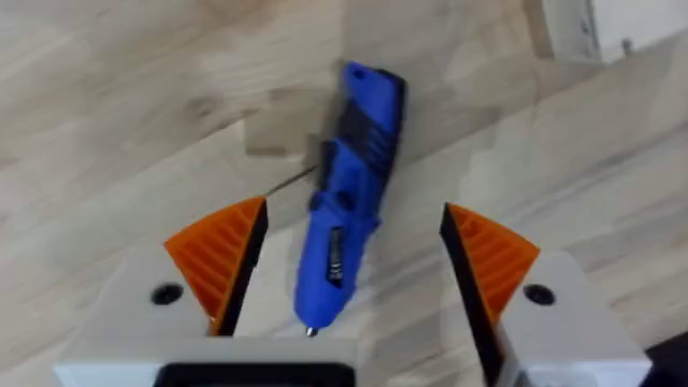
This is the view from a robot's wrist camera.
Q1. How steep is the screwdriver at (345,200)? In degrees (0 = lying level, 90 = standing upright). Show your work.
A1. Ends: upper (390,71); lower (299,332)
Axis, lower to upper (right, down, forward): x=0.31, y=-0.90, z=-0.30
Up: x=0.10, y=0.40, z=-0.91
Result: 3°

